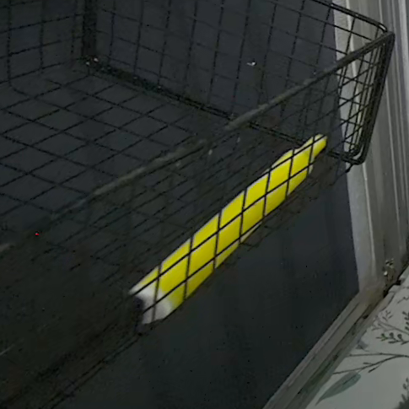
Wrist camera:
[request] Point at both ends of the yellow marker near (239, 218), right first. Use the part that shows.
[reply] (326, 138) and (133, 317)
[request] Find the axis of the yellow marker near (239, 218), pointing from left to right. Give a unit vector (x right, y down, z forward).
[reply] (0.51, -0.54, 0.67)
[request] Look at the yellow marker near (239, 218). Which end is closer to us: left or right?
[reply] Left
